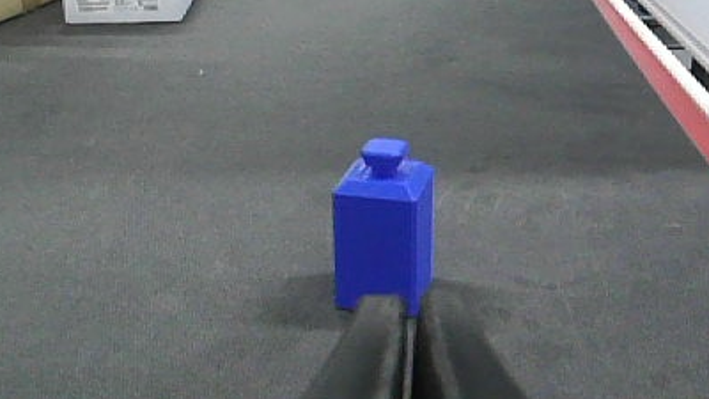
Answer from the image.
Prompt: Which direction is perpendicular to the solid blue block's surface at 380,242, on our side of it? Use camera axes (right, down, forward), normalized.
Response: (-0.27, 0.39, -0.88)

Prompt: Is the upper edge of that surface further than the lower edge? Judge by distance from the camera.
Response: no

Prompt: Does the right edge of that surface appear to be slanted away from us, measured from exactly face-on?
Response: no

